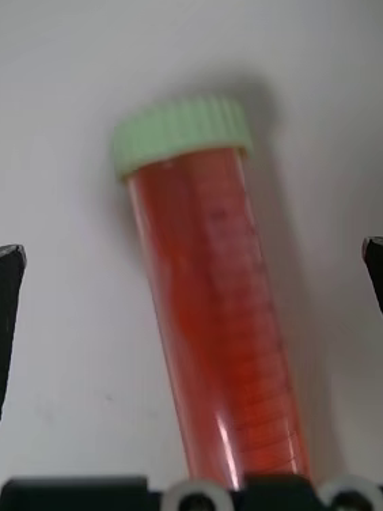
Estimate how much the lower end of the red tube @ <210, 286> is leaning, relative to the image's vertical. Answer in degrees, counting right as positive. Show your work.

Ends: lower <253, 485>; upper <171, 101>
Result: 12

